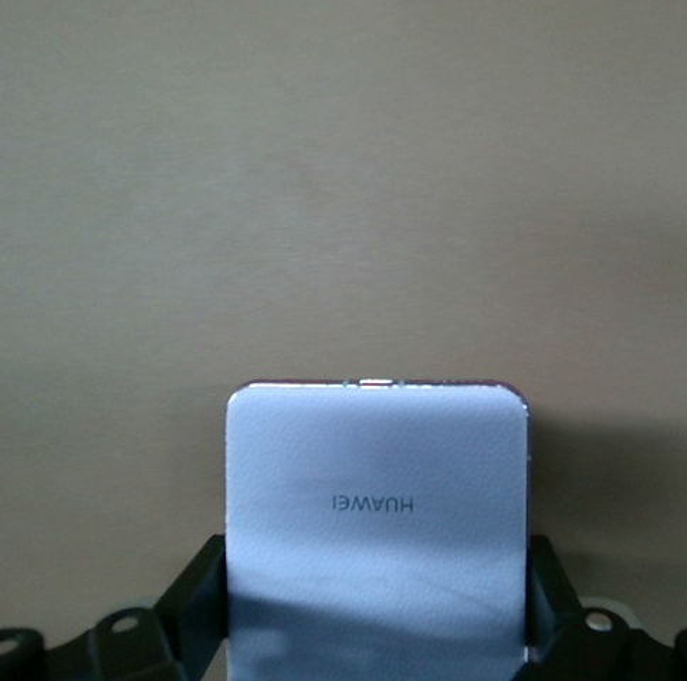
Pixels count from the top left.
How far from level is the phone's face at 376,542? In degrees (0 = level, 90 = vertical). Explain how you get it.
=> Normal (right, down, forward): x=-0.16, y=-0.05, z=-0.99
Up: x=-0.11, y=0.02, z=-0.99
Result: 5 deg
